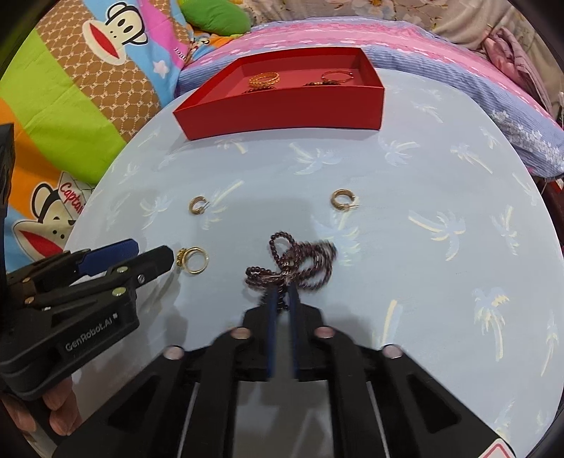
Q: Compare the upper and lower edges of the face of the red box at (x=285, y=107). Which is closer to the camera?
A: the upper edge
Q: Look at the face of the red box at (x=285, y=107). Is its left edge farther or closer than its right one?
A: farther
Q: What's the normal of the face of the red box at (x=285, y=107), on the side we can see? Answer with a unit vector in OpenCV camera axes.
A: (-0.18, 0.86, -0.47)
